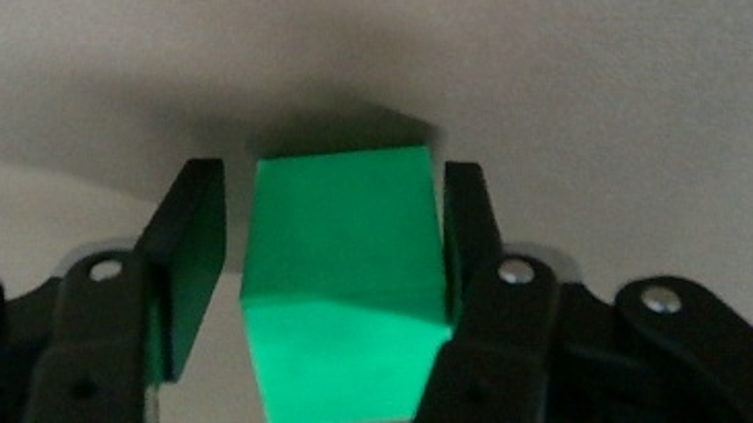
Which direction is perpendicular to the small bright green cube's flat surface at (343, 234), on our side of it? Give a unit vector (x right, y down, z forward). [-0.03, -0.66, -0.75]
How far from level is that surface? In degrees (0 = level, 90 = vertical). 87 degrees
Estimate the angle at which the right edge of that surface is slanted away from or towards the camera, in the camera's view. towards by 4 degrees
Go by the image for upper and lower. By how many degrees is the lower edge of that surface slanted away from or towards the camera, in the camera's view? towards by 40 degrees
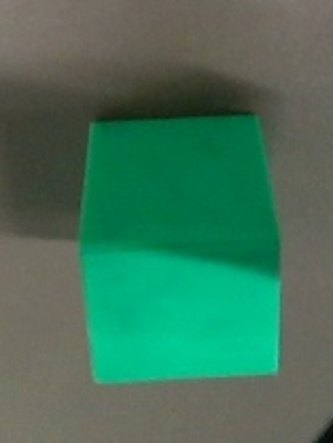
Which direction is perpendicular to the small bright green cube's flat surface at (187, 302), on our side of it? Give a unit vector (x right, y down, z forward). [0.00, 0.67, -0.74]
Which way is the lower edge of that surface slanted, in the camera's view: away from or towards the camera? away
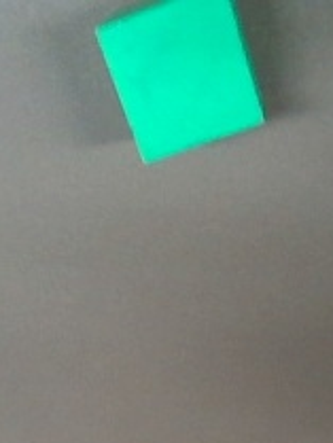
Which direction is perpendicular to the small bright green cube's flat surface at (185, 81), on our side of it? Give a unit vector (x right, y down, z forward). [-0.10, 0.28, -0.96]
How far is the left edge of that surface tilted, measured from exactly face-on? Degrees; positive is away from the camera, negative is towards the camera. 4
